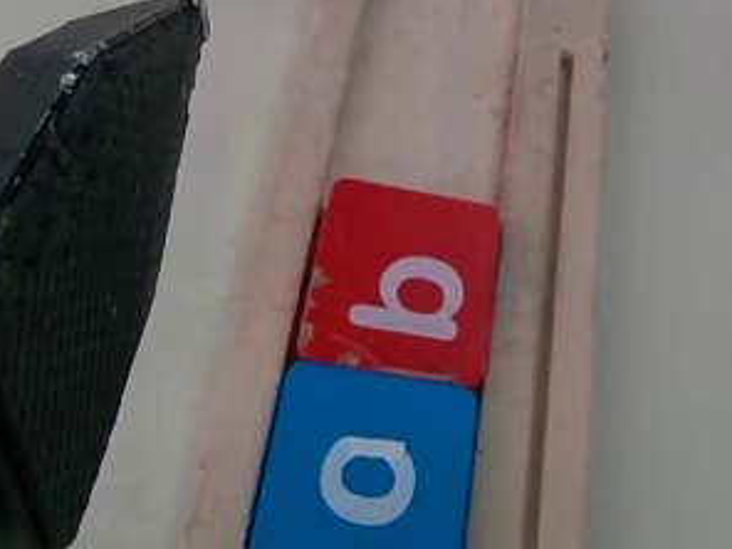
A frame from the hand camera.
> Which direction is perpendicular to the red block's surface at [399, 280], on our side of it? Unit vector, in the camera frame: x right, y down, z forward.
(0.07, -0.24, -0.97)
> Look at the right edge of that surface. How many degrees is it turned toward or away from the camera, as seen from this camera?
away from the camera by 6°
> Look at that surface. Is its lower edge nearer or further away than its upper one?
nearer
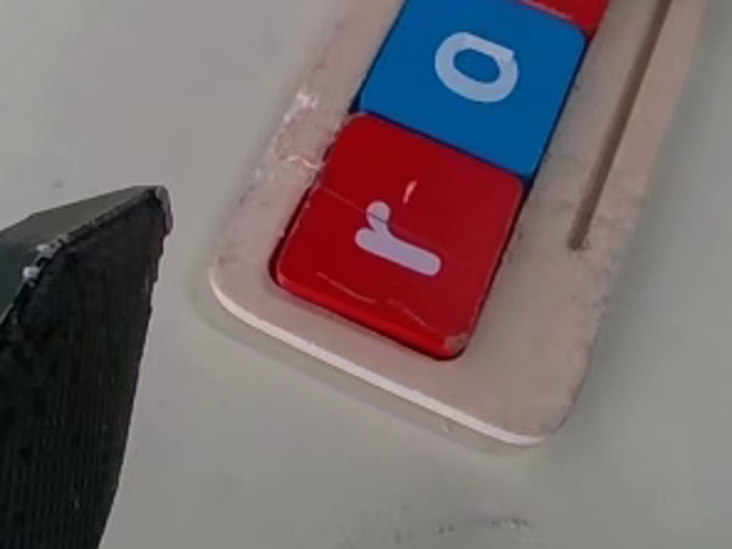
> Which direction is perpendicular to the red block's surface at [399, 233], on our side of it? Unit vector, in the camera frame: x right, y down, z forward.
(0.07, -0.27, -0.96)
